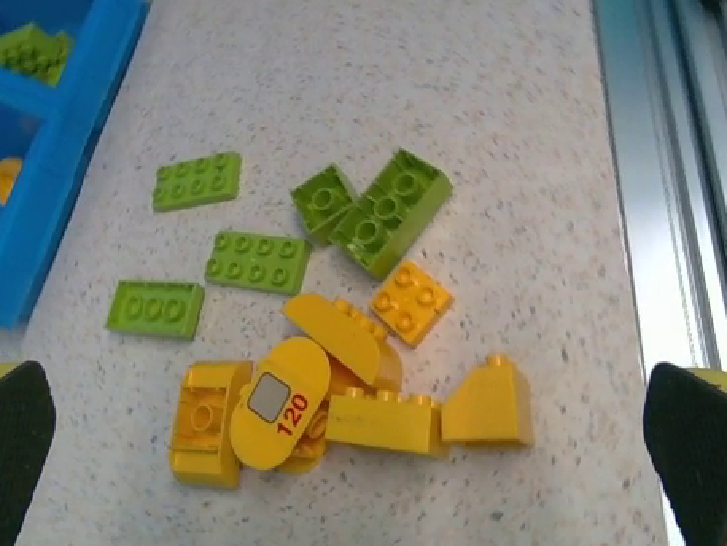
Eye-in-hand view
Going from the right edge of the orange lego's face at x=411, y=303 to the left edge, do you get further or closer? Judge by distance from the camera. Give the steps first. Normal (right, down, forward): [-0.35, -0.28, -0.90]
Result: Further
